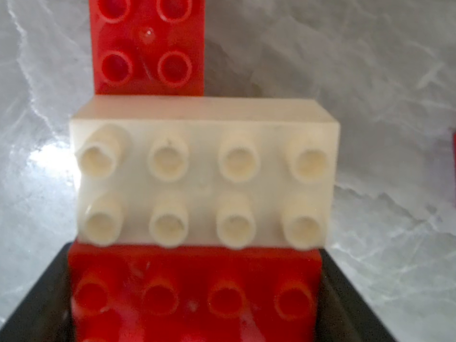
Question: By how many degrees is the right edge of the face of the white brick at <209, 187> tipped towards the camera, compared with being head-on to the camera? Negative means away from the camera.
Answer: -2

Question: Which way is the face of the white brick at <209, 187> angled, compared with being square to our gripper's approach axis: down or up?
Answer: Up.

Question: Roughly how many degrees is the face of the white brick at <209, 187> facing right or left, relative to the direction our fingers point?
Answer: 0°.

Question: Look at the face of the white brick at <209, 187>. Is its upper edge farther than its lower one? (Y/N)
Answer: N

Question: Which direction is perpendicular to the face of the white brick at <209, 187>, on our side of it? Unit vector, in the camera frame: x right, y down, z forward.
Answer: x=0.08, y=0.42, z=-0.91

